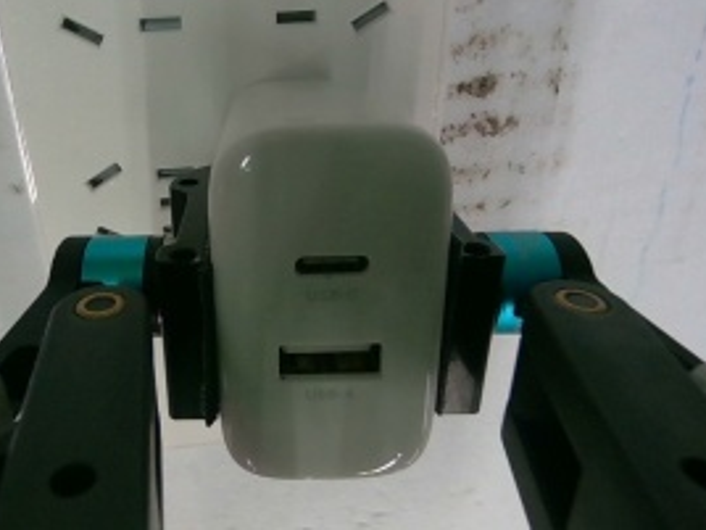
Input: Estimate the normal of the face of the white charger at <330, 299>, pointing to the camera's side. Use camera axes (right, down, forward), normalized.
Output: x=0.18, y=0.39, z=-0.90
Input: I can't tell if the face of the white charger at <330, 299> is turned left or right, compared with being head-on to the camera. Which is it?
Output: right
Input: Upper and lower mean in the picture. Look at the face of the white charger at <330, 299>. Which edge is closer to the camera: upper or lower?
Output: the upper edge
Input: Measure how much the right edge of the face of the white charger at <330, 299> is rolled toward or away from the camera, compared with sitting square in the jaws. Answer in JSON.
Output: {"direction": "away", "degrees": 1}
